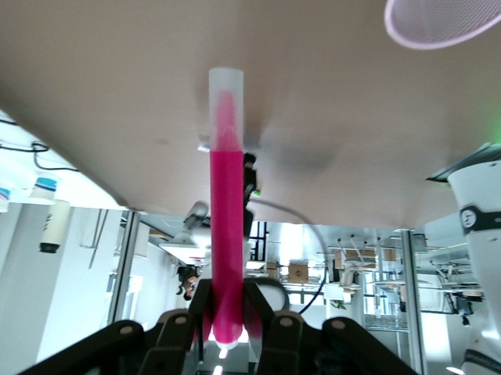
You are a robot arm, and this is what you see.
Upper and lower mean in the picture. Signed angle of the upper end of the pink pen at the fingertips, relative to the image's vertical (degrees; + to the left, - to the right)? 1
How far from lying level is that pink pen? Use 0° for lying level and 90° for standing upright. 67 degrees
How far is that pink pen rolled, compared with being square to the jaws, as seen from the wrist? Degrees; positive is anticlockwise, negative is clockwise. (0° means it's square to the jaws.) 0
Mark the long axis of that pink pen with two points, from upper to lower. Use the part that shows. 225,68 and 229,348
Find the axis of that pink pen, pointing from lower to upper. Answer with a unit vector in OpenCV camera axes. [-0.01, -1.00, -0.05]
